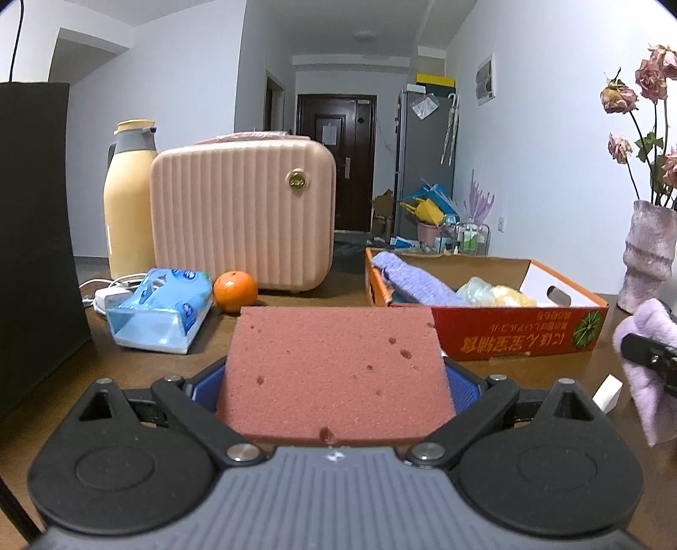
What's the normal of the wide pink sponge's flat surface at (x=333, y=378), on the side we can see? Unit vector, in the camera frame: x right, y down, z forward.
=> (0.02, -0.77, -0.64)
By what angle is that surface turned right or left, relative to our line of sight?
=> 0°
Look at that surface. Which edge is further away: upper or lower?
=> upper
